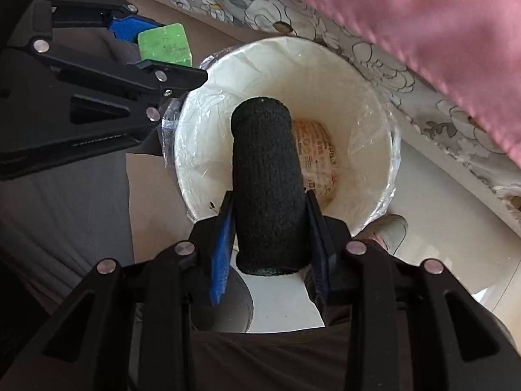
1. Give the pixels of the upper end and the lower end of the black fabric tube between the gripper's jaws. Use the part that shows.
(259, 97) and (277, 275)
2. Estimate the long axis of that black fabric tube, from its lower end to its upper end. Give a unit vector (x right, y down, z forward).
(-0.08, -0.94, 0.33)
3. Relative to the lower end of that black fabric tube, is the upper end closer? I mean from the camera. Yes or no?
no
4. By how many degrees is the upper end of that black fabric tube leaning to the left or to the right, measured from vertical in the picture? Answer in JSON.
{"direction": "left", "degrees": 6}
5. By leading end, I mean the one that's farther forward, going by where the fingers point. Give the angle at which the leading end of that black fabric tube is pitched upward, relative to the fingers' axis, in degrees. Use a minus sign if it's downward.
43
